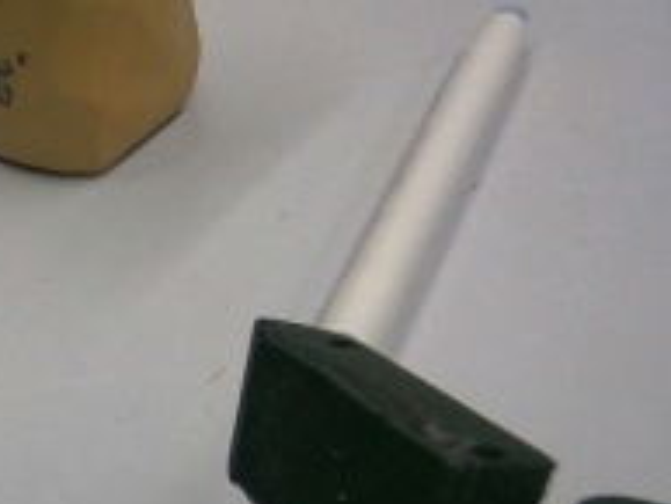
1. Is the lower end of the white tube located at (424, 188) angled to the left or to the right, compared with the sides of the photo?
To the left.
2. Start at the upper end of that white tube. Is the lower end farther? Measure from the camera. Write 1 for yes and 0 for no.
0
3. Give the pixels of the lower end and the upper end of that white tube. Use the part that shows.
(349, 338) and (517, 8)
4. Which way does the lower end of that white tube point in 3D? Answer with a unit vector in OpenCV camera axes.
x=-0.28, y=0.60, z=-0.75
